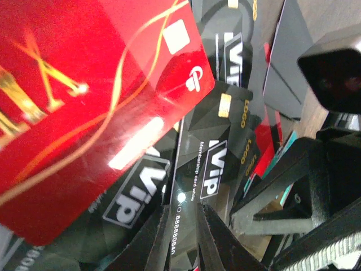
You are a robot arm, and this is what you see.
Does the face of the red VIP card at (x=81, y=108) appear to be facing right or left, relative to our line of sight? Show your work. Normal (right, down, forward): [0.64, 0.22, -0.73]
Result: right
